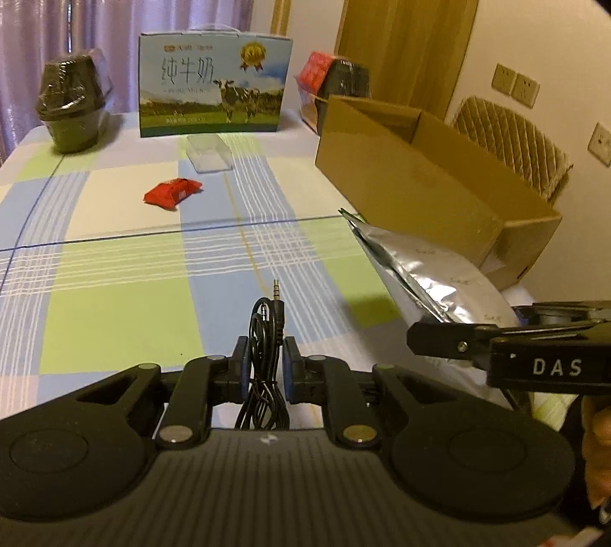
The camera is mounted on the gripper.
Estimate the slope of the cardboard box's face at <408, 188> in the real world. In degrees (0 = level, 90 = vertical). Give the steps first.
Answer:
Normal (right, down, forward): [-0.89, 0.18, -0.41]
Up: [0.23, -0.68, -0.70]
Result: 87°.
